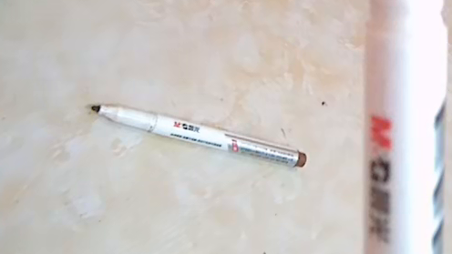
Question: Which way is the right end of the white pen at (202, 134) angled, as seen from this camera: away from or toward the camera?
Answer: away from the camera

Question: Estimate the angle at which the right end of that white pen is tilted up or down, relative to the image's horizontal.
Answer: down by 14 deg

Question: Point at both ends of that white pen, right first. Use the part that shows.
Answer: (306, 160) and (89, 106)

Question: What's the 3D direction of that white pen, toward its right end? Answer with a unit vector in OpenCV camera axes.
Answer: (0.87, 0.24, 0.42)

